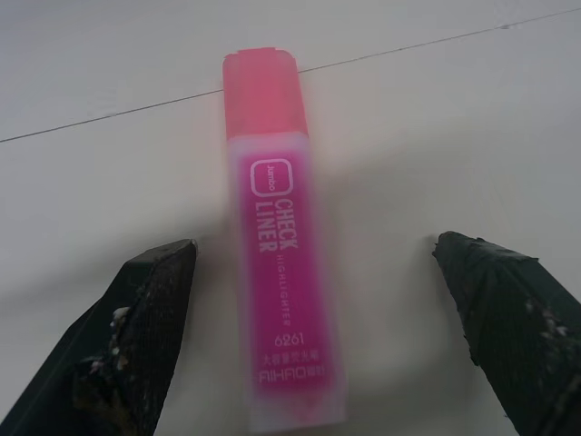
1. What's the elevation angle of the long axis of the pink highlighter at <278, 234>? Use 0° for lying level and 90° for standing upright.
1°
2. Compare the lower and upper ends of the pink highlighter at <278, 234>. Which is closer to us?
the lower end
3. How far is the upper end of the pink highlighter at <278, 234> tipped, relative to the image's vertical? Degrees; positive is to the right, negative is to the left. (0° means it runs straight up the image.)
-6
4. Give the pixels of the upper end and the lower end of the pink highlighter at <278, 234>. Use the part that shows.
<259, 48> and <297, 427>
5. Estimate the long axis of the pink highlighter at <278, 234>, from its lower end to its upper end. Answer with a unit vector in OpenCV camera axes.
[-0.11, -0.92, 0.38]
